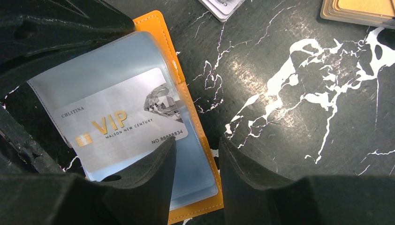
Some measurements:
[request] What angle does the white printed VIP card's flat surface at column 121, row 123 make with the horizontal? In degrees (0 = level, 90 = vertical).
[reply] 10 deg.
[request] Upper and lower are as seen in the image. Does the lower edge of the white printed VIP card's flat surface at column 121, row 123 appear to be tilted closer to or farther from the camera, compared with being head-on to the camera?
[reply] Farther from the camera.
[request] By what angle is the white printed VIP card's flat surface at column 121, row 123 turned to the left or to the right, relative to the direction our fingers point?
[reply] To the left by 1 deg.
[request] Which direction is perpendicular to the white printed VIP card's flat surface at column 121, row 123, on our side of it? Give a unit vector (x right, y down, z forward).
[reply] [-0.01, 0.23, -0.97]
